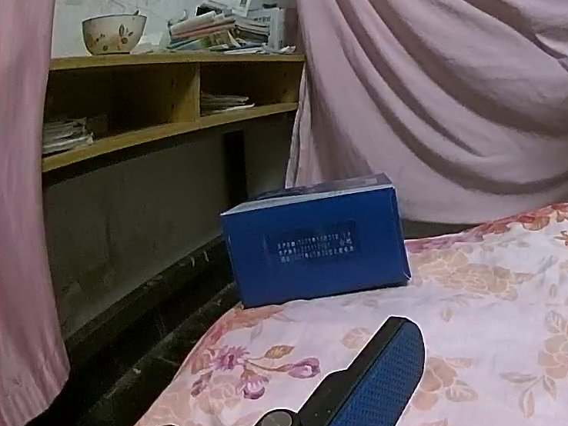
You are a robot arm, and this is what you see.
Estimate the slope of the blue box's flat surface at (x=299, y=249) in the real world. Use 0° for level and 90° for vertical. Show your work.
Normal (right, down, forward): [-0.19, 0.17, -0.97]
Up: [-0.17, -0.95, -0.27]
Result: 82 degrees

